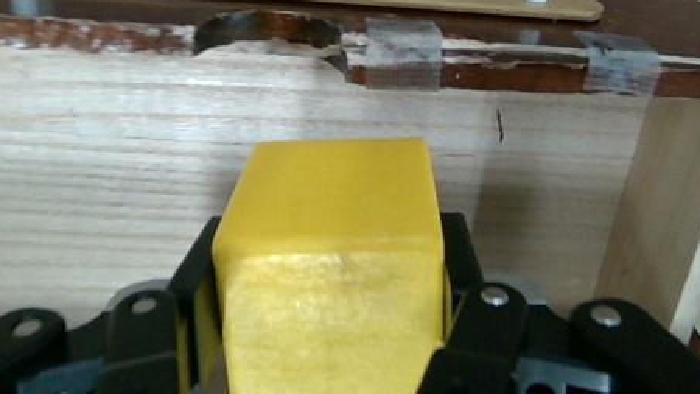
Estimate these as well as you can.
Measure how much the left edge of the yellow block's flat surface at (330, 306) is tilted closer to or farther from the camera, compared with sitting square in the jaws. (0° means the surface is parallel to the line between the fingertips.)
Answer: 0°
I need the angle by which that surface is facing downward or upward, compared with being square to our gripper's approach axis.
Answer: 8° downward
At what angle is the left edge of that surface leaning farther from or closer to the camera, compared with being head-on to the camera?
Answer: 4° farther from the camera
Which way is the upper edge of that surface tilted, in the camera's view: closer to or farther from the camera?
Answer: Closer to the camera
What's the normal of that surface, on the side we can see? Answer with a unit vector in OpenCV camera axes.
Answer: [-0.03, 0.51, -0.86]
